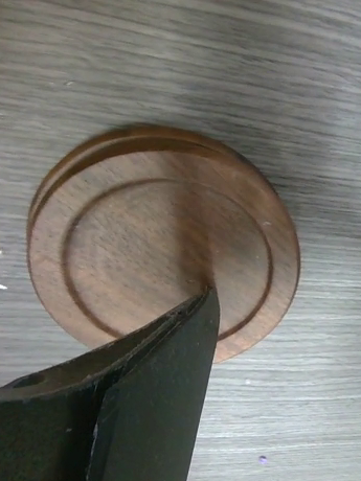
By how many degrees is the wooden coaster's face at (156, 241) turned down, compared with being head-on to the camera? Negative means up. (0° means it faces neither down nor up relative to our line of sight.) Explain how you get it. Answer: Normal (right, down, forward): (-0.09, 0.46, -0.88)
Result: 28
